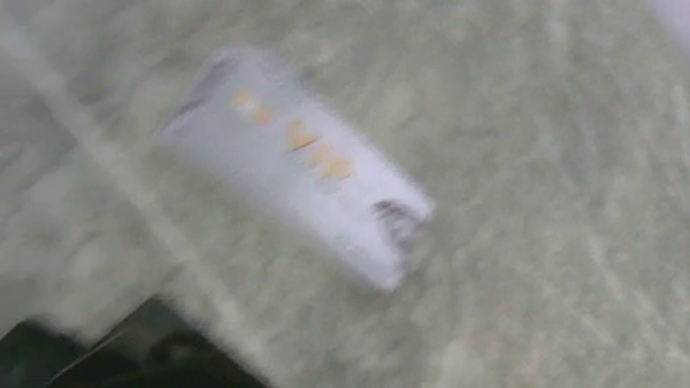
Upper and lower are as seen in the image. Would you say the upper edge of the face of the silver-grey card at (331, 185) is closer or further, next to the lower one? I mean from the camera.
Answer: Further
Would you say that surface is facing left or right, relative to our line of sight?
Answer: Right
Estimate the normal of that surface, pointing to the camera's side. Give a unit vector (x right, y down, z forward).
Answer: [0.55, -0.38, -0.74]
